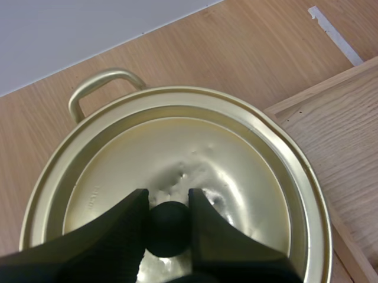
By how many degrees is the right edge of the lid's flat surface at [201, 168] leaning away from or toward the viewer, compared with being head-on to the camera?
0 degrees

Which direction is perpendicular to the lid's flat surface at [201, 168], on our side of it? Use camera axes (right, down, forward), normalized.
[-0.05, -0.16, -0.99]

